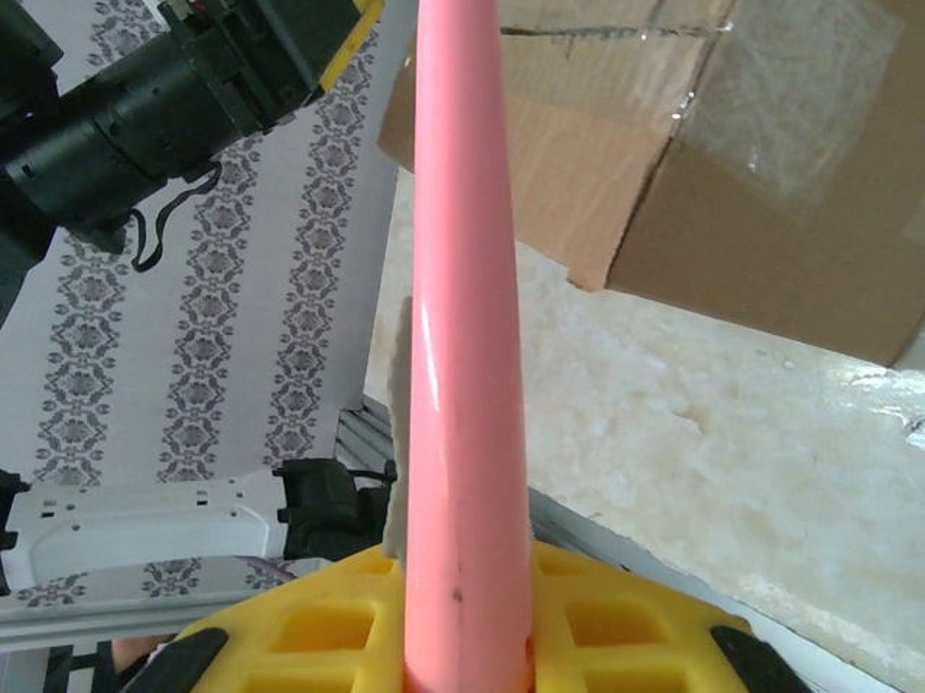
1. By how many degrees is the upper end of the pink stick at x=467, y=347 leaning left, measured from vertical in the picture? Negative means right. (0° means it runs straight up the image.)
2
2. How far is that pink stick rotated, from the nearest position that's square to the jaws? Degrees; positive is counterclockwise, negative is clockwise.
2
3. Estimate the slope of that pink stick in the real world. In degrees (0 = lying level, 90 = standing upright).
2 degrees
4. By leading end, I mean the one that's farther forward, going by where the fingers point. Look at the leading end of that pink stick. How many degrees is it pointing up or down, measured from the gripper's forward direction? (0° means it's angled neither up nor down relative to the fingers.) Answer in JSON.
{"direction": "up", "degrees": 51}
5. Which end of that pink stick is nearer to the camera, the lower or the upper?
Lower
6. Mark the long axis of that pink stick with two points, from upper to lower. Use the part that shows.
x=455, y=0 and x=478, y=692
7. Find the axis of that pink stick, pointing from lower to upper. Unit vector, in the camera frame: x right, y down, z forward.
[-0.03, -0.97, 0.23]
